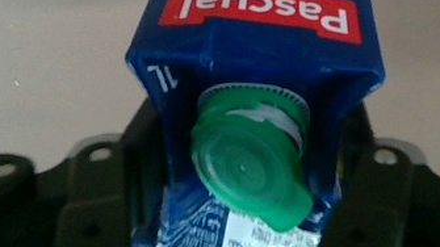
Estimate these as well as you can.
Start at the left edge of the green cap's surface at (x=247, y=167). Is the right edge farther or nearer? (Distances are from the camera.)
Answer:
Nearer.
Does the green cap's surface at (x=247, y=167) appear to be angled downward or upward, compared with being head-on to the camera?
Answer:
Downward.
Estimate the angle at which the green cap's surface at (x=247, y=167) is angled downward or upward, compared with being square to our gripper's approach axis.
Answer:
6 degrees downward.
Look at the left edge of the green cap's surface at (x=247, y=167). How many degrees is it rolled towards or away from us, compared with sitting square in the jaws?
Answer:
12 degrees away from us.
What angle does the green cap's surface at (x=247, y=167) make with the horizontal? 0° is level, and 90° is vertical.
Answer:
19 degrees.
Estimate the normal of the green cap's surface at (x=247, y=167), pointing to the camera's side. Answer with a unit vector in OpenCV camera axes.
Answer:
[-0.32, 0.50, -0.81]
